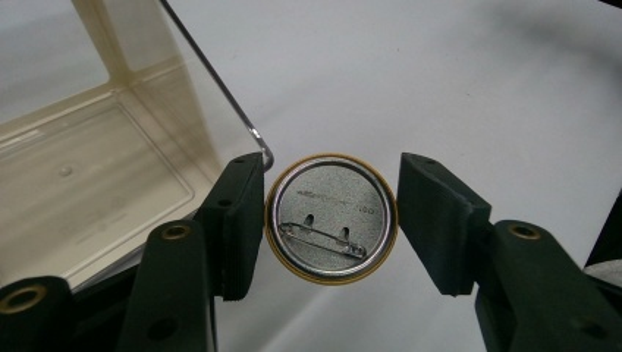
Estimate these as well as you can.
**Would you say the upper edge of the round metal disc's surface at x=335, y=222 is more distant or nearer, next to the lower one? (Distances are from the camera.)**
More distant

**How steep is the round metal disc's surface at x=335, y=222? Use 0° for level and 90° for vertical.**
17 degrees

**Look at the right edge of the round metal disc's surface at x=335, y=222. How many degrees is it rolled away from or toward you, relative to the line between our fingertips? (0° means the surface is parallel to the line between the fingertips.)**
0 degrees

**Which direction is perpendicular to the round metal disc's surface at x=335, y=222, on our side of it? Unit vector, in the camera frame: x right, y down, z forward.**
[-0.01, -0.30, -0.95]

